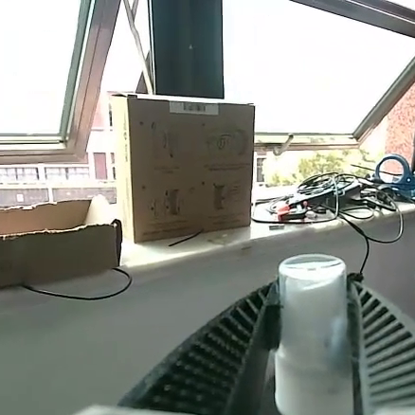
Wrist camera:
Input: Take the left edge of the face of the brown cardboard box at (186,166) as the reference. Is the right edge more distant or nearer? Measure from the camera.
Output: more distant
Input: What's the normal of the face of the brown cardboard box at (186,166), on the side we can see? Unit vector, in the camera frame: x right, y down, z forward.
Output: [0.46, 0.19, -0.87]
